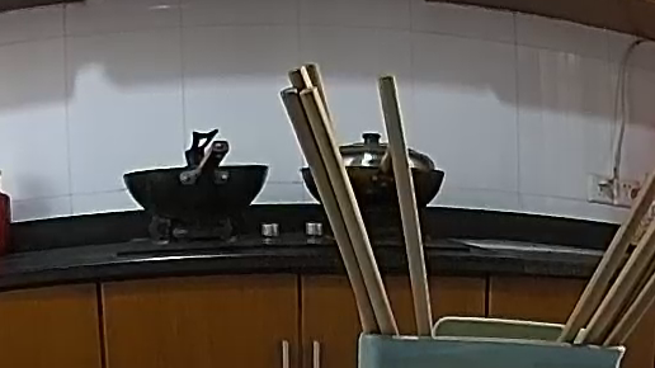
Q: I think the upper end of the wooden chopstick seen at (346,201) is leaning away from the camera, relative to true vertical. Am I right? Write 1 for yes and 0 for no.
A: 0
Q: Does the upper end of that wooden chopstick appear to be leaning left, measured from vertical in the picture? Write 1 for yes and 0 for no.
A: 1
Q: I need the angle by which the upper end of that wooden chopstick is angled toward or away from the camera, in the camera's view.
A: 21° toward
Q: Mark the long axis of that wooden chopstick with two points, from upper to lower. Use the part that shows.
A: (299,68) and (389,336)
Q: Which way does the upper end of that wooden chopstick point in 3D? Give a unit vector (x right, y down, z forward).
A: x=-0.29, y=-0.90, z=-0.33
